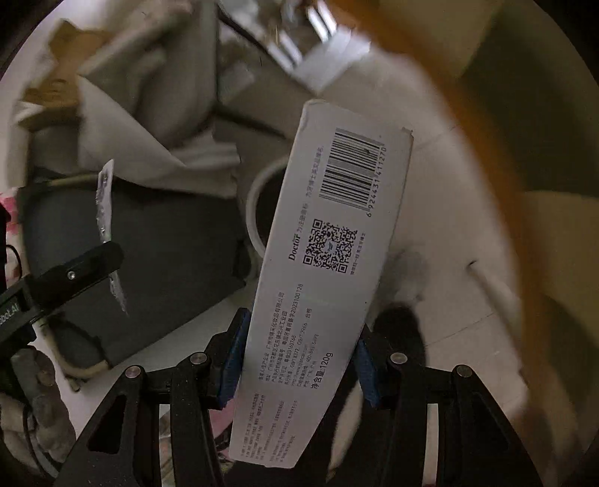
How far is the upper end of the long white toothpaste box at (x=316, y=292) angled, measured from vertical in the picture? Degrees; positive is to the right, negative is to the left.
16
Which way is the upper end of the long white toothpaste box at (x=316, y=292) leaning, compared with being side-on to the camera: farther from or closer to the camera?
closer to the camera
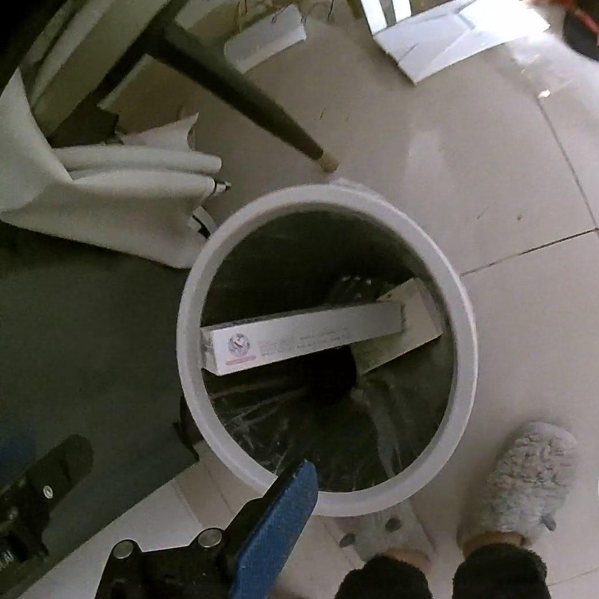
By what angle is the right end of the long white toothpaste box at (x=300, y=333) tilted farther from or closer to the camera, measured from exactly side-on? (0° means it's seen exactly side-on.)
30 deg farther from the camera
